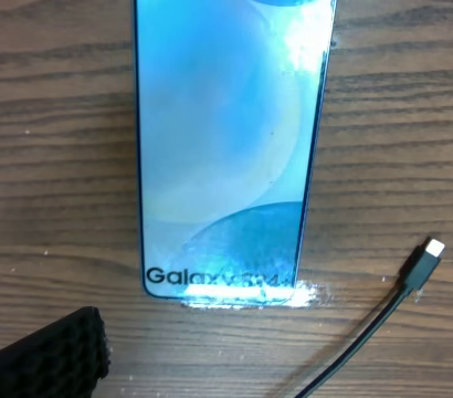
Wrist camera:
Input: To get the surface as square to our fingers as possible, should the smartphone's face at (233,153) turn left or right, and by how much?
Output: Turn it left by 4 degrees
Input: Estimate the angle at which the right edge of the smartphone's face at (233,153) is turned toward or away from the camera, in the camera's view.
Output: Toward by 3 degrees
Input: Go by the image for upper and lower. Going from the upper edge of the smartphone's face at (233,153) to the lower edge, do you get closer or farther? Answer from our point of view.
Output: Farther
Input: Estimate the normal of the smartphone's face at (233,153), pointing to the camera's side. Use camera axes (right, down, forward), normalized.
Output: (-0.06, 0.37, -0.93)
